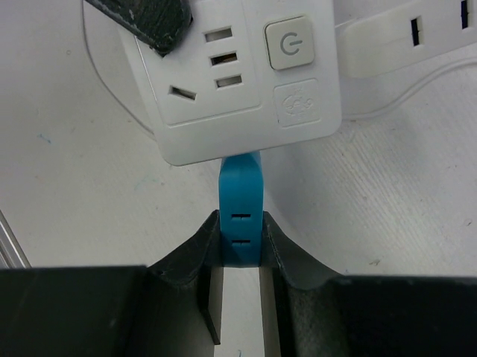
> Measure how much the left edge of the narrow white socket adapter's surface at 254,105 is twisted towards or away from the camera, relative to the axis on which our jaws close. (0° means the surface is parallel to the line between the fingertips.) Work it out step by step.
Normal (right, down, forward): x=-0.03, y=0.42, z=-0.91
Line between the fingertips: x=1.00, y=0.00, z=-0.02
Result: 0 degrees
